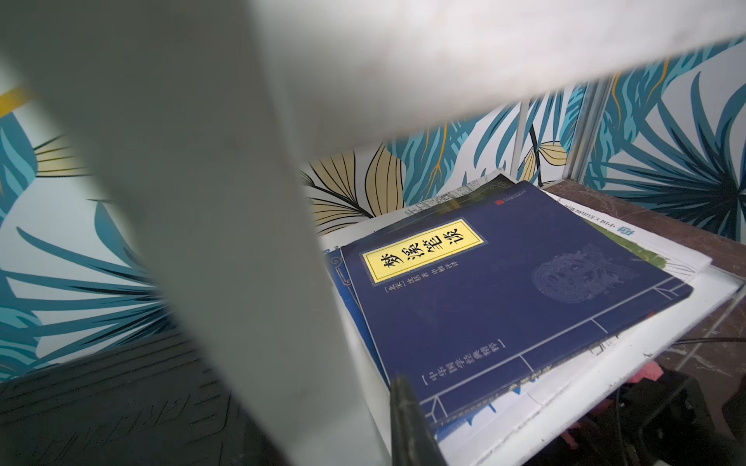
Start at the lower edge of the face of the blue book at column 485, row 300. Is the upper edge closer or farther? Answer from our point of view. Farther.
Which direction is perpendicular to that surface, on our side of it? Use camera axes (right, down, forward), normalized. (-0.11, -0.77, -0.63)
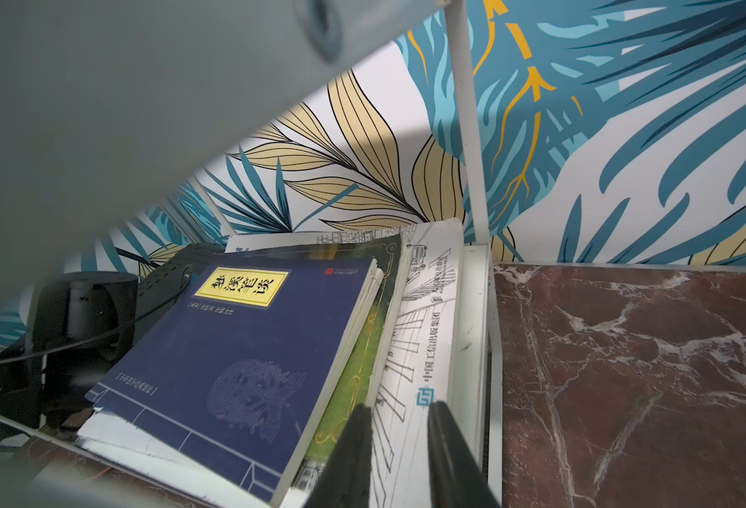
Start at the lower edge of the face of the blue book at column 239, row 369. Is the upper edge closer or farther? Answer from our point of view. Farther.
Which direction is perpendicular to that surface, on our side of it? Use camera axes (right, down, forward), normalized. (-0.35, -0.71, -0.61)
